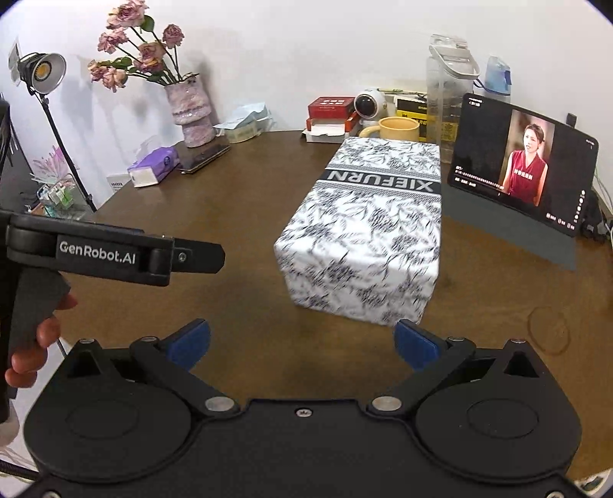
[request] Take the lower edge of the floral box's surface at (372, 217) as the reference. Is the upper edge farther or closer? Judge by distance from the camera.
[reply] farther
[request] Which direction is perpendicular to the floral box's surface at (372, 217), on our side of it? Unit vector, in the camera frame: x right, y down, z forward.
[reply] [-0.14, -0.72, -0.68]
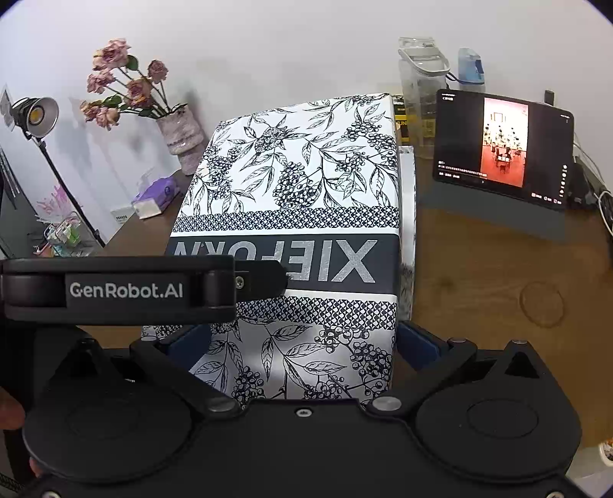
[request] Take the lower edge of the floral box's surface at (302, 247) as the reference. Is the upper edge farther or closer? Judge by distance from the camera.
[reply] farther
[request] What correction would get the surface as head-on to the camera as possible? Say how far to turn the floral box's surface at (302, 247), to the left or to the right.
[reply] turn it 21 deg to the right
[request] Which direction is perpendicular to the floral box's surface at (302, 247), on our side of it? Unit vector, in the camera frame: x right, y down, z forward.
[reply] [-0.32, -0.40, -0.86]
